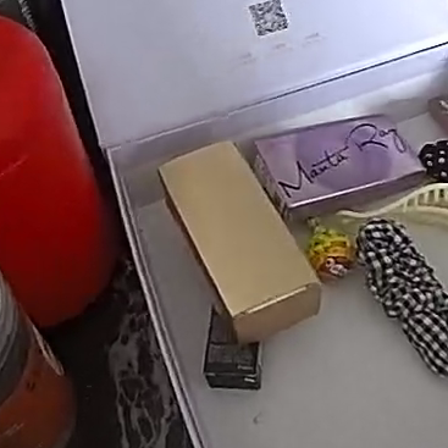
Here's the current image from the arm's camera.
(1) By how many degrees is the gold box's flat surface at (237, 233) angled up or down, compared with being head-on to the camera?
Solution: 34° up
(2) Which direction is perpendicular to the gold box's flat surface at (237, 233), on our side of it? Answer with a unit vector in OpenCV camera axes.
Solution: x=-0.09, y=-0.57, z=-0.82
